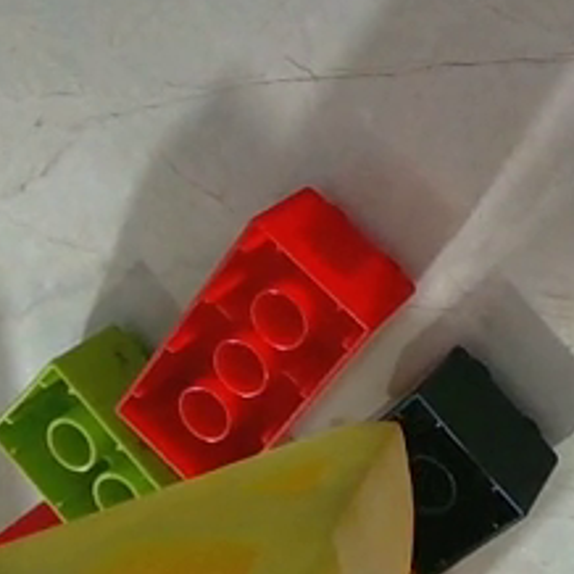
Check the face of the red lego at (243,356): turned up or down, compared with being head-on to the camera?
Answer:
Down.
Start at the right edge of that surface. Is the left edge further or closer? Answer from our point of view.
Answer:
Further.
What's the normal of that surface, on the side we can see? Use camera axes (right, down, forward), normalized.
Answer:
(-0.54, 0.39, -0.75)
